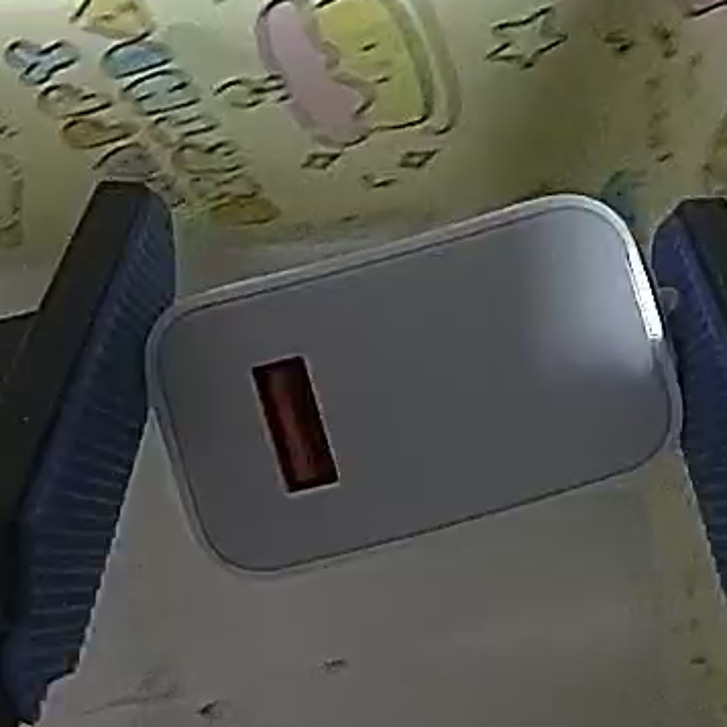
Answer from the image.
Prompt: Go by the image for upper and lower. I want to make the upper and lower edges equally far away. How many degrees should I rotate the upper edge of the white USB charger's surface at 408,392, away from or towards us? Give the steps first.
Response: Normal (right, down, forward): x=-0.08, y=0.11, z=-0.99
Result: turn it 7 degrees away from us

